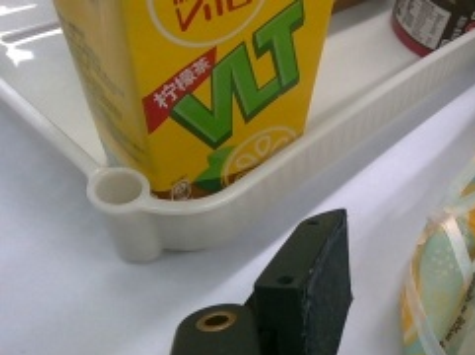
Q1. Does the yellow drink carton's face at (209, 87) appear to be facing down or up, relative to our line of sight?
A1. down

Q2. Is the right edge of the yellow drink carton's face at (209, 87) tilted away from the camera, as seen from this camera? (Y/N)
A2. Y

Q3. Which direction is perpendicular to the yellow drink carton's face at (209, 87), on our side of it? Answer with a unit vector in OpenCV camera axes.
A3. x=0.56, y=0.66, z=-0.51

